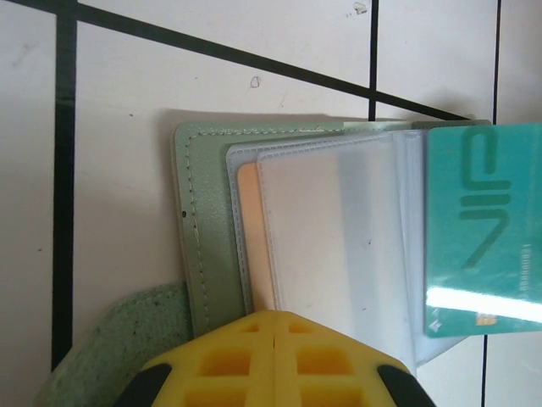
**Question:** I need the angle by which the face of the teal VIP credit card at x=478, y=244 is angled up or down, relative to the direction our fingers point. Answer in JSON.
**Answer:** {"direction": "up", "degrees": 16}

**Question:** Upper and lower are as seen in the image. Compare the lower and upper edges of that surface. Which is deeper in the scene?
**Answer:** lower

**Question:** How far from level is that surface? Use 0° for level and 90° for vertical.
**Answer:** 38 degrees

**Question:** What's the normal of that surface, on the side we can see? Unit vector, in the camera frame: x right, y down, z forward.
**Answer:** [-0.07, 0.17, -0.98]

